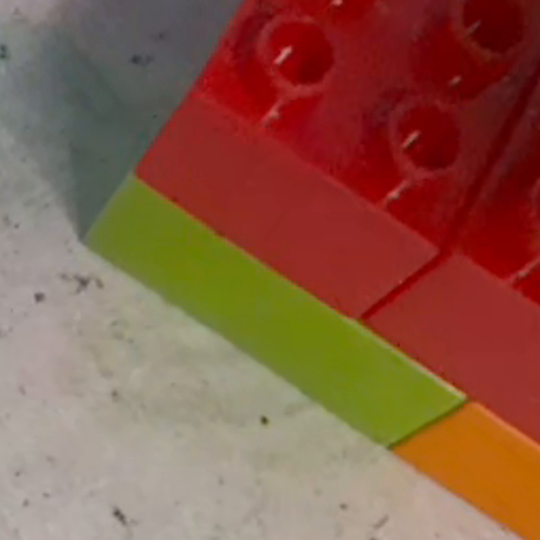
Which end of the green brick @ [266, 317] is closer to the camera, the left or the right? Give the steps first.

Ends: right [437, 433]; left [105, 209]
Axis, left to right (right, down, forward): (0.82, 0.56, 0.13)
Result: The left end.

